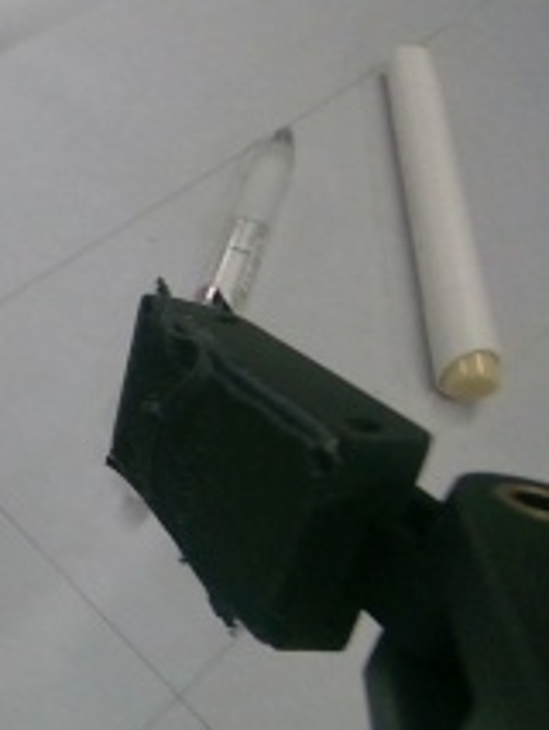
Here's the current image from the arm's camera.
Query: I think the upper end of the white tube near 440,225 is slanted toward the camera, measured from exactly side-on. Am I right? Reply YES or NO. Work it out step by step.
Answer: Ends: upper 406,46; lower 474,399
Axis, lower to upper (right, down, forward): [-0.02, -0.75, 0.66]
Result: NO
